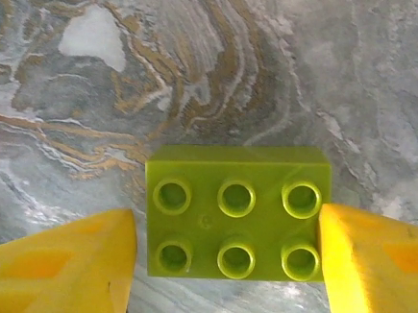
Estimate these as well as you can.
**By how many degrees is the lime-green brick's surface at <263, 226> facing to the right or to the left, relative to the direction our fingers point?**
left by 5 degrees

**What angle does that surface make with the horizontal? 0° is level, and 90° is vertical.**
2 degrees

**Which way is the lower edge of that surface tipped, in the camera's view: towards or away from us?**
away

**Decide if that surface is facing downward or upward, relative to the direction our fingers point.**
up

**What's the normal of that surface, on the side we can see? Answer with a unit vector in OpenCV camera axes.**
[-0.12, 0.22, -0.97]

